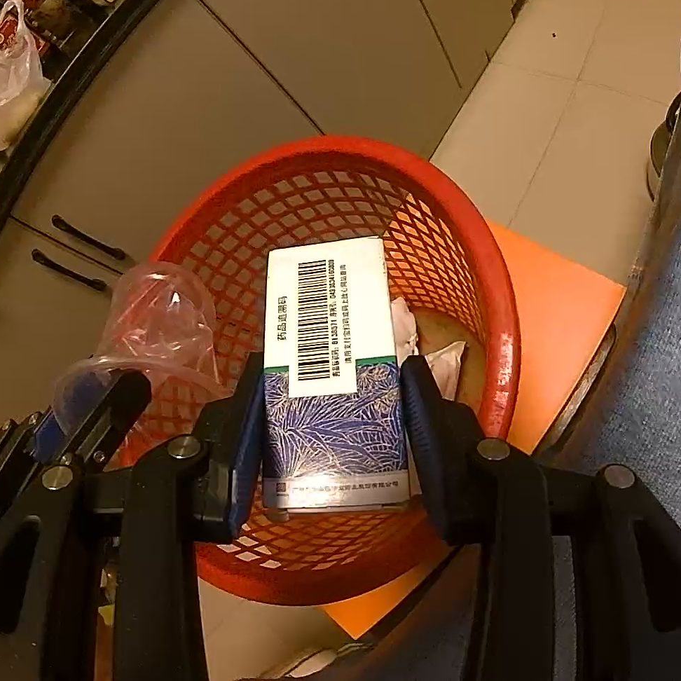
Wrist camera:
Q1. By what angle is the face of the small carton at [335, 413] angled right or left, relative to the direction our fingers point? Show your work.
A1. Normal (right, down, forward): x=-0.10, y=-0.31, z=-0.94
Fingers: x=-0.02, y=-0.44, z=0.90
Result: Left by 10 degrees

